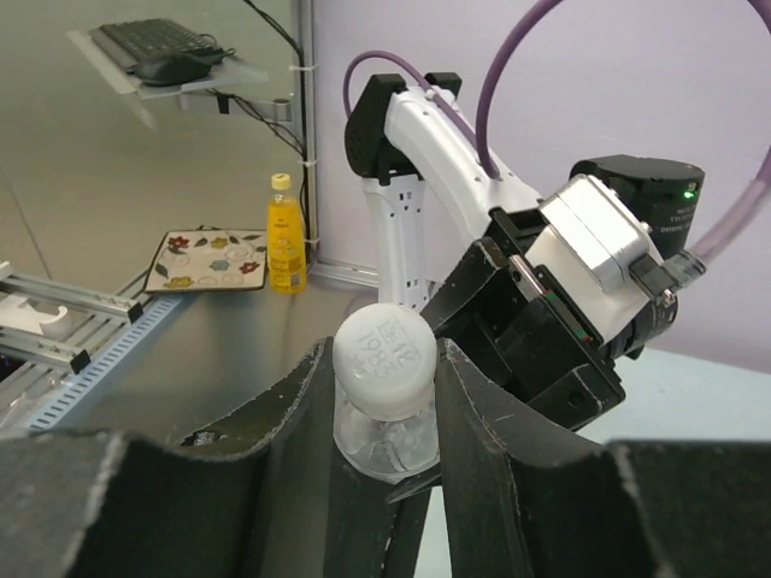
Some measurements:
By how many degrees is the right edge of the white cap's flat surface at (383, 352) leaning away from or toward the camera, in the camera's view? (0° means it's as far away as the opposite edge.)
Away by 3 degrees.
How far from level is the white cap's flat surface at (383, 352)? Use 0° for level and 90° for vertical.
26 degrees.
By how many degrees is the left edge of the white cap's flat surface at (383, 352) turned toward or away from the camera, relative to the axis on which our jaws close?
Toward by 4 degrees.
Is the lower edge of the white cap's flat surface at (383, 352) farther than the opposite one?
Nope.
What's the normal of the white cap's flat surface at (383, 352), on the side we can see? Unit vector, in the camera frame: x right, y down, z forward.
[0.05, -0.44, -0.90]
